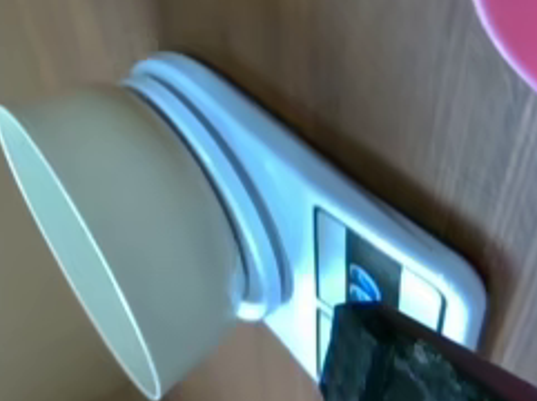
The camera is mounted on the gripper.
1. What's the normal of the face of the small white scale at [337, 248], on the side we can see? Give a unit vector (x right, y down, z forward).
[-0.73, 0.54, -0.41]
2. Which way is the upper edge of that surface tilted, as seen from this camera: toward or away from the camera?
Toward
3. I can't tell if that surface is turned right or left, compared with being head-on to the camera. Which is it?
Left
